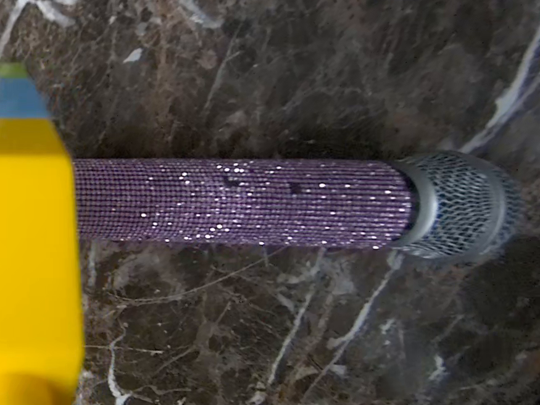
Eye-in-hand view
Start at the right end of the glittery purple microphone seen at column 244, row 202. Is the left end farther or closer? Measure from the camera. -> Closer
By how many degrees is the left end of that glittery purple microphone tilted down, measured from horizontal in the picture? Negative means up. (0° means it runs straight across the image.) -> -1
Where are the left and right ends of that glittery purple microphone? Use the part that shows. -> column 74, row 200 and column 521, row 206
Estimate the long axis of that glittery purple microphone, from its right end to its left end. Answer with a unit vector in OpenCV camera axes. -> [-0.80, 0.00, -0.61]
